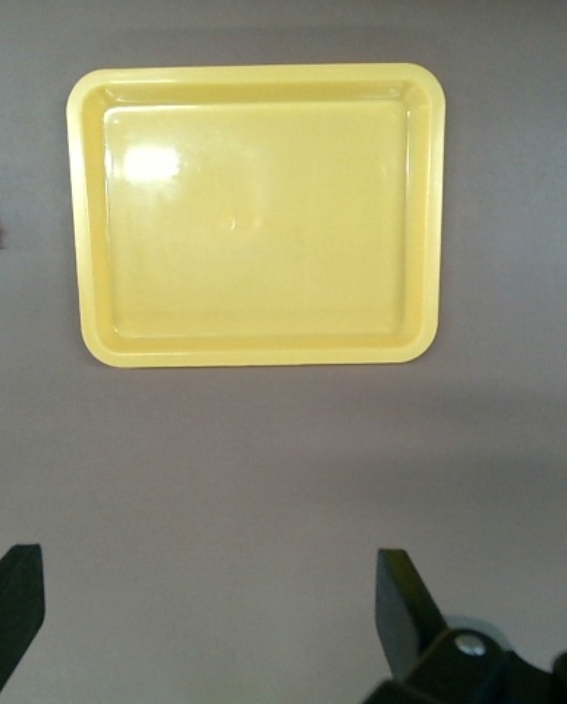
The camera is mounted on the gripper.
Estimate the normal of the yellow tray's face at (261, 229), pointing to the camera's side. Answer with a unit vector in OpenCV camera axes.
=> [0.05, 0.17, -0.98]
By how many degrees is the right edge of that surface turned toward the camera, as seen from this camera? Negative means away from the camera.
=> 0
